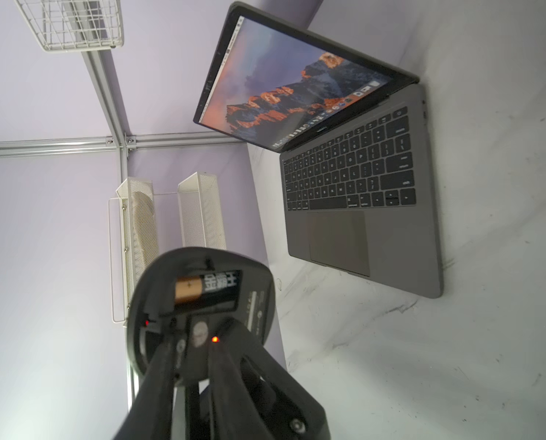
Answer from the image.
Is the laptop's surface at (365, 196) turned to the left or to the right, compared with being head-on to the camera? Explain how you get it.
Normal (right, down, forward): x=-0.90, y=0.11, z=-0.41
Result: Left.
